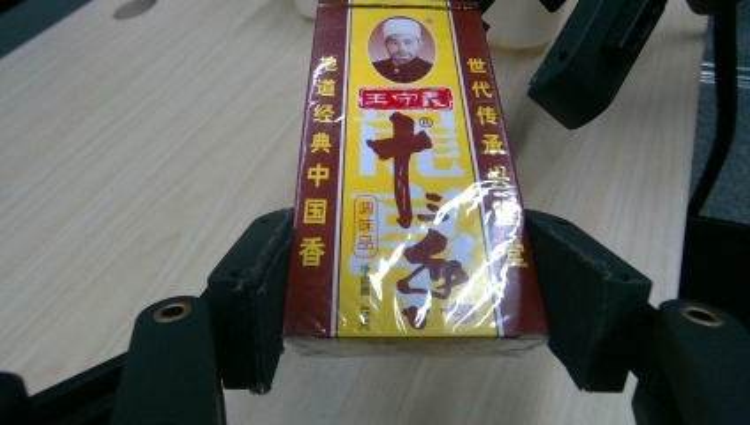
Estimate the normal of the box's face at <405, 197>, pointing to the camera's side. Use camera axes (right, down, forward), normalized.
[0.02, -0.46, -0.89]
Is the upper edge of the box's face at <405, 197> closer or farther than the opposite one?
farther
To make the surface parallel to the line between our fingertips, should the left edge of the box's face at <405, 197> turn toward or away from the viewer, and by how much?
turn it away from the viewer by 1 degree
